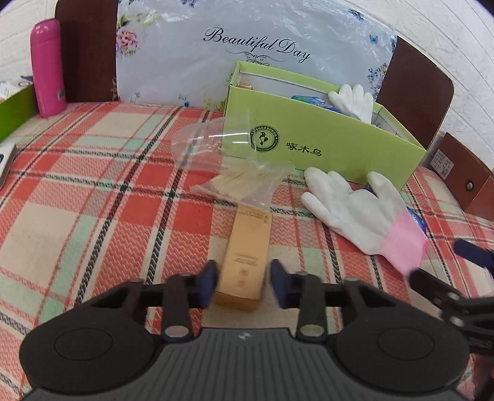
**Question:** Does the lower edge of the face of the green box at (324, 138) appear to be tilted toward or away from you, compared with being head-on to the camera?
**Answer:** away

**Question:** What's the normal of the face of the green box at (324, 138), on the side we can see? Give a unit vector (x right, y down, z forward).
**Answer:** x=-0.04, y=0.73, z=-0.69

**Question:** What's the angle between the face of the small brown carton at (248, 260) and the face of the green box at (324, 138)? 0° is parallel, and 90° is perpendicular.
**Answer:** 87°

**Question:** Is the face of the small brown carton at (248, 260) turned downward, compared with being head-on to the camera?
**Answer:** no

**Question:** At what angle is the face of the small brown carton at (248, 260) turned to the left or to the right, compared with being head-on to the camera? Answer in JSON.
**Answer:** {"direction": "right", "degrees": 11}

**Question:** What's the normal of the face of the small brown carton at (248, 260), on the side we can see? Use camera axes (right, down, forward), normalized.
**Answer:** x=0.16, y=-0.71, z=-0.68

